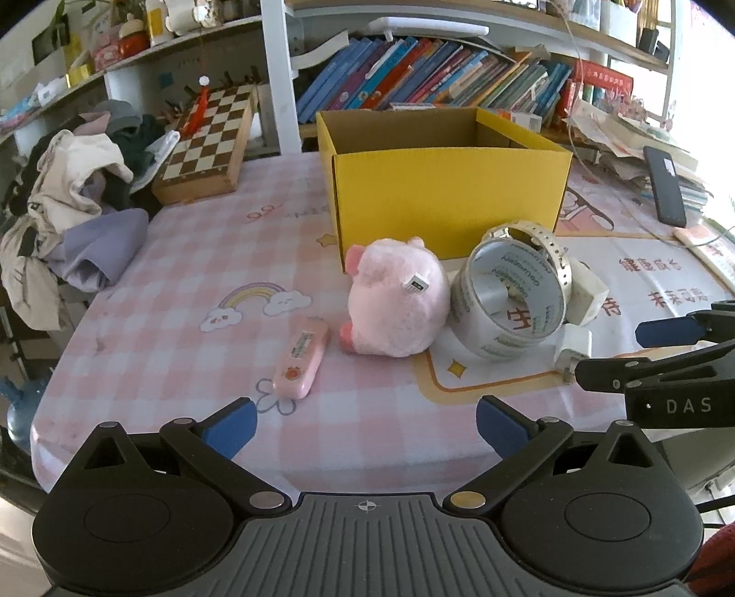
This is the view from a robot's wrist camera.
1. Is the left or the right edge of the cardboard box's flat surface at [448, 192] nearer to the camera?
left
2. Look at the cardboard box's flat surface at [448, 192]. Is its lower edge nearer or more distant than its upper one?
more distant
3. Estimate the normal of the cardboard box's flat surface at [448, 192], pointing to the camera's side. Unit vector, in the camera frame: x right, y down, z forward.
x=0.14, y=0.68, z=-0.72
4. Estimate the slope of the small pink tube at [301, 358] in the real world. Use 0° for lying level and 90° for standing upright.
4 degrees
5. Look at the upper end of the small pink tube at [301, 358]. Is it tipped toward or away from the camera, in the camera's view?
away
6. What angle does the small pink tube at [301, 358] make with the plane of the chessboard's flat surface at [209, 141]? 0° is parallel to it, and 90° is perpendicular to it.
28 degrees
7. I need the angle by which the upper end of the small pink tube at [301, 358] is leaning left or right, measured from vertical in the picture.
right by 23 degrees
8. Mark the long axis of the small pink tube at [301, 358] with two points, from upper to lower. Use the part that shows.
[319, 318] and [284, 399]
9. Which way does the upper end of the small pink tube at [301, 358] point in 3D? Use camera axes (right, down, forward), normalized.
x=0.20, y=-0.62, z=0.76
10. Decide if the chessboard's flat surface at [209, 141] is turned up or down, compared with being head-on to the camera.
up
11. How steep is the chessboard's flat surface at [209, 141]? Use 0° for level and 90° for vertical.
25 degrees
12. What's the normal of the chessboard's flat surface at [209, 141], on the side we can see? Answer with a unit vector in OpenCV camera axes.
x=0.00, y=-0.39, z=-0.92
